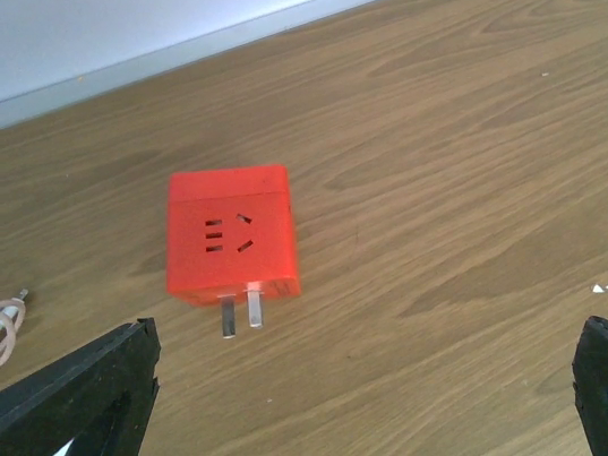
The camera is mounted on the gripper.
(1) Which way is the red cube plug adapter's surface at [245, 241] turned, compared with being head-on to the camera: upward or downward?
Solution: Up.
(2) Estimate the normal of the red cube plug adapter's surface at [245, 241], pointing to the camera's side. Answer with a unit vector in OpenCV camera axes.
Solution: (-0.05, -0.27, -0.96)
